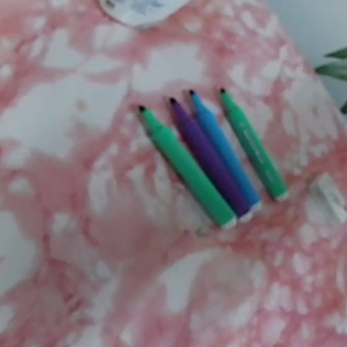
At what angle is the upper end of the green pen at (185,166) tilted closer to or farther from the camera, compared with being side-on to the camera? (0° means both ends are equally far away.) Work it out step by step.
Ends: upper (140,107); lower (232,226)
Axis, lower to upper (right, down, forward): x=-0.61, y=-0.79, z=-0.06
Result: closer by 4°
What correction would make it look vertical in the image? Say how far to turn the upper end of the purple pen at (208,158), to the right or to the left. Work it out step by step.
Ends: upper (169,99); lower (248,217)
Result: turn it right by 34°
